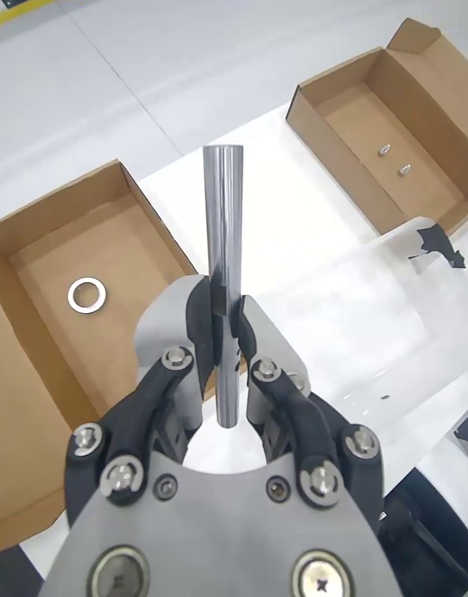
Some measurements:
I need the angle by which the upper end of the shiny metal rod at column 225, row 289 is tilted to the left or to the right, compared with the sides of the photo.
to the left by 1 degree
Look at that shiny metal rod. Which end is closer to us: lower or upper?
the upper end
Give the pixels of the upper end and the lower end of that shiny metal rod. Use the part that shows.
column 223, row 145 and column 227, row 428
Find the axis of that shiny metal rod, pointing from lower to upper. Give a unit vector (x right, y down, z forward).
(0.00, -0.92, -0.40)
